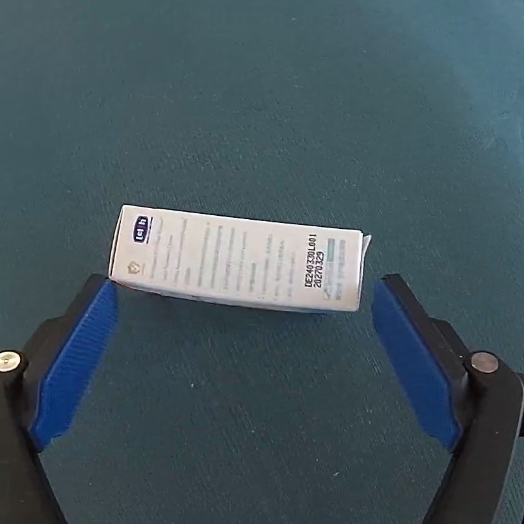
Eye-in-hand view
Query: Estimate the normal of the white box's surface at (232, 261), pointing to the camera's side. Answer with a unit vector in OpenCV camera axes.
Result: (0.03, -0.13, -0.99)
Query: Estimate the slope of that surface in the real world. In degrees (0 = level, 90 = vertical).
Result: 5 deg
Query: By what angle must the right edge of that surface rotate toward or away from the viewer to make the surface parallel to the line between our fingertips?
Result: turn it 2 deg away from the viewer
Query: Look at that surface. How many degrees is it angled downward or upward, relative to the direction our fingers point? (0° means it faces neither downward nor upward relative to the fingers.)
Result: 35 deg up
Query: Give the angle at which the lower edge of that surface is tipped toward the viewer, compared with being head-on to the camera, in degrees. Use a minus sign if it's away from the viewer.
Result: 8
